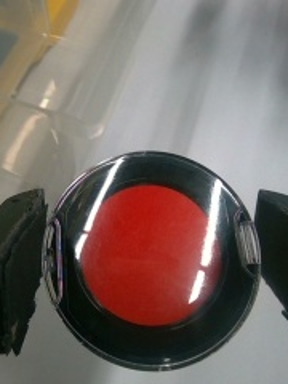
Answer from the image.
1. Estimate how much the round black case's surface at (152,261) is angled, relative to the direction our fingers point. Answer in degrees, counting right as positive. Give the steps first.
Normal (right, down, forward): (0.08, -0.31, -0.95)
Fingers: (-0.06, -0.32, 0.95)
Result: 1
